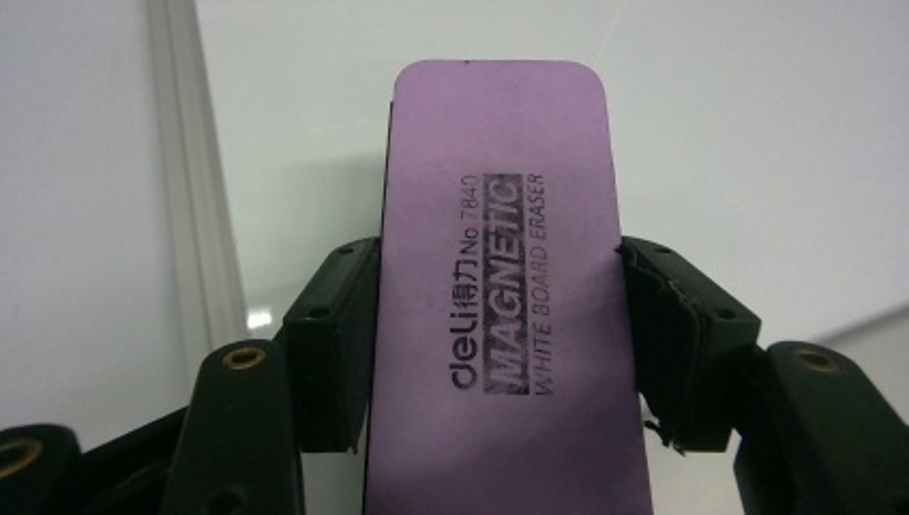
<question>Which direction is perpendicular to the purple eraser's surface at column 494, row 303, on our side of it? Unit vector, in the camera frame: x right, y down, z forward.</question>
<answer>(0.02, -0.34, -0.94)</answer>
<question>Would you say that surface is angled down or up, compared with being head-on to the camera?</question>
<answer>up</answer>
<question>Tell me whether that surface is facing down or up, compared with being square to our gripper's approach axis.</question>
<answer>up</answer>
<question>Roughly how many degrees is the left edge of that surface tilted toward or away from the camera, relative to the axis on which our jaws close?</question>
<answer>1 degree toward</answer>
